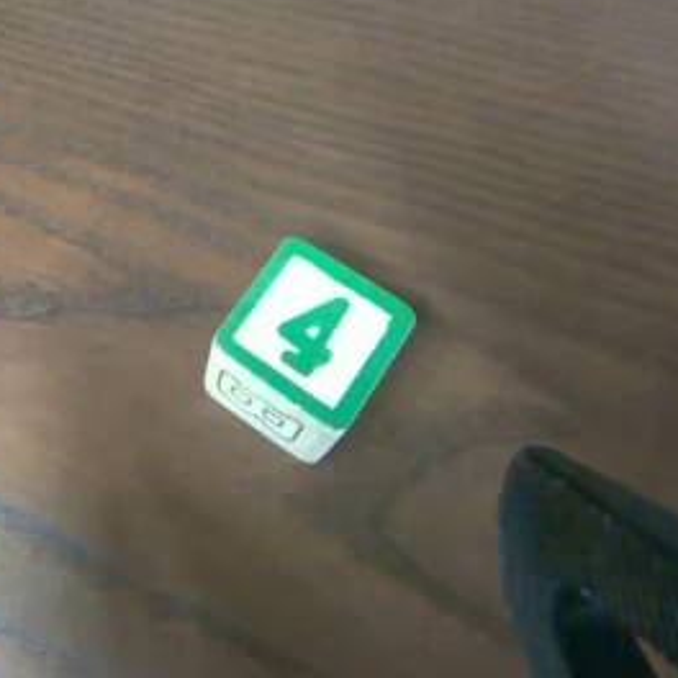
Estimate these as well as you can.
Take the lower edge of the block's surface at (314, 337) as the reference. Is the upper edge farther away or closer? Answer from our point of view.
farther away
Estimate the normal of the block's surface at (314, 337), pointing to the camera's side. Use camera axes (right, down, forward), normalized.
(0.17, -0.31, -0.94)
